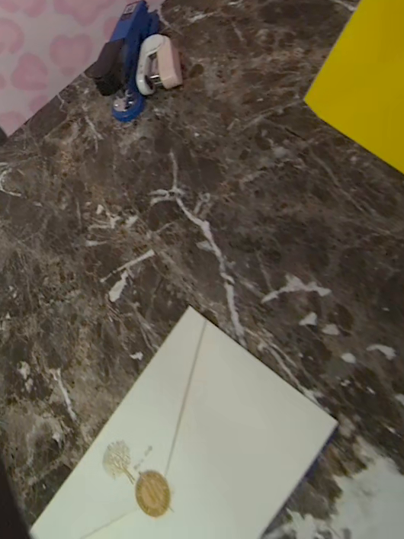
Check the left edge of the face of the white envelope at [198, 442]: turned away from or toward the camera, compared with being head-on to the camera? Away.
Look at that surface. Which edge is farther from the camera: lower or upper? Upper.
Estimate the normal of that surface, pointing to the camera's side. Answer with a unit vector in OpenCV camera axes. x=-0.38, y=-0.40, z=-0.84
